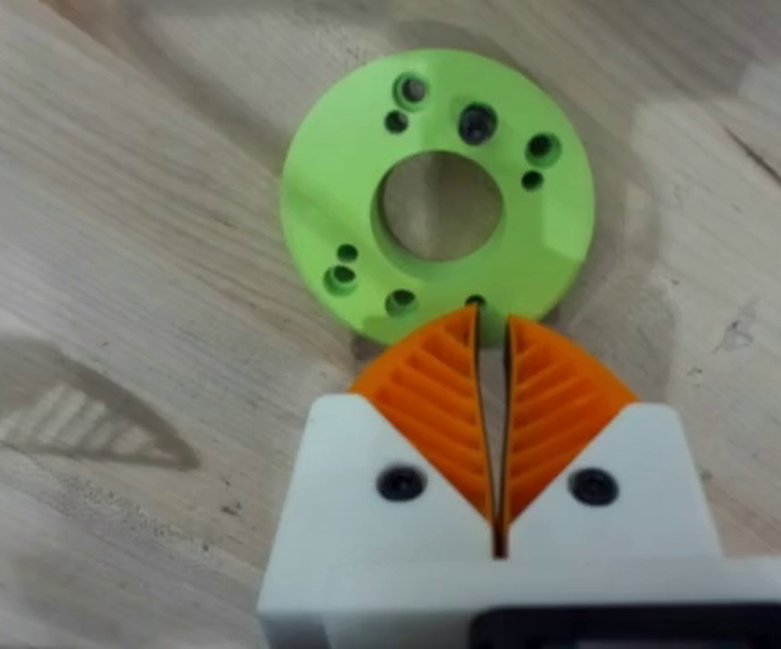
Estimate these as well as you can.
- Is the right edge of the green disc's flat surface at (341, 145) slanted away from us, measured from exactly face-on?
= no
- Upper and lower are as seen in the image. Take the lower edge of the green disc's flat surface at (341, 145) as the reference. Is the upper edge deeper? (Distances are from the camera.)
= no
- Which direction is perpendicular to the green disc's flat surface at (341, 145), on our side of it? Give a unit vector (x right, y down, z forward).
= [-0.10, 0.39, -0.91]
